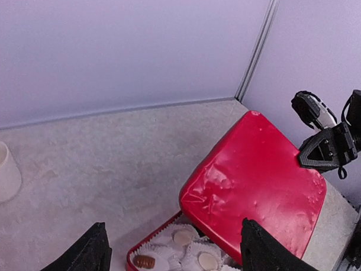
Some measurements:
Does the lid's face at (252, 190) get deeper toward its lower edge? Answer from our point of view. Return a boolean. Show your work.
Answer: Normal (right, down, forward): (0.26, -0.46, -0.85)
Result: False
